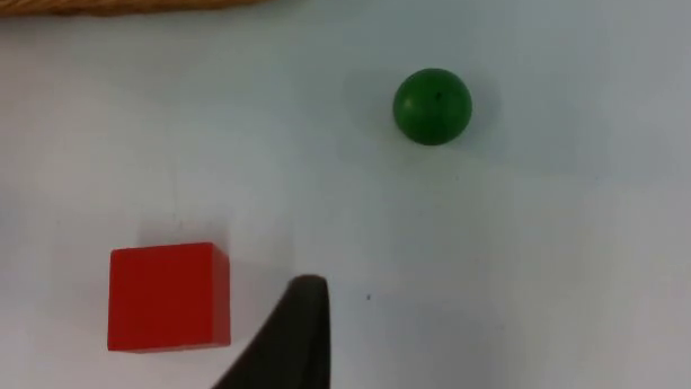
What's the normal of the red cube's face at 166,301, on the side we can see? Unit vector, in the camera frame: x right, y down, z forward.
x=0.00, y=-0.25, z=-0.97
